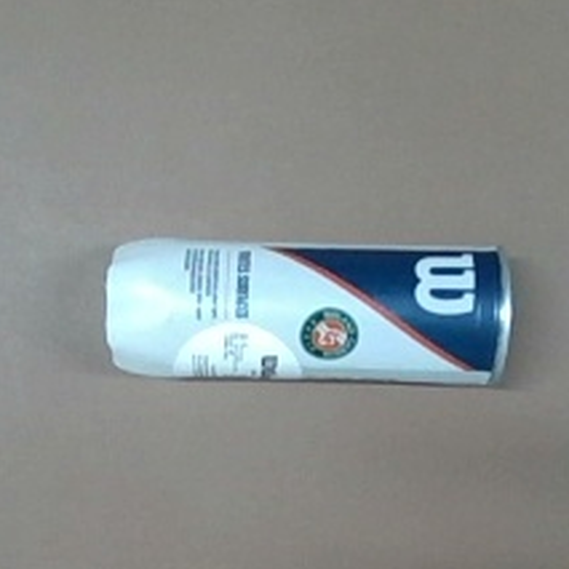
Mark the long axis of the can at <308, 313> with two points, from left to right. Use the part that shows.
<107, 304> and <511, 323>
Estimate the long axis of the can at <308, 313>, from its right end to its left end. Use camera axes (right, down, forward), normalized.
(-1.00, -0.05, 0.05)
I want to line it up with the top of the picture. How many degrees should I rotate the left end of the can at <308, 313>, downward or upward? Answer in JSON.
{"turn": "down", "degrees": 3}
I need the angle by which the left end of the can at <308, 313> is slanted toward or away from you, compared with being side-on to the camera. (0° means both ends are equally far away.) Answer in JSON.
{"direction": "away", "degrees": 2}
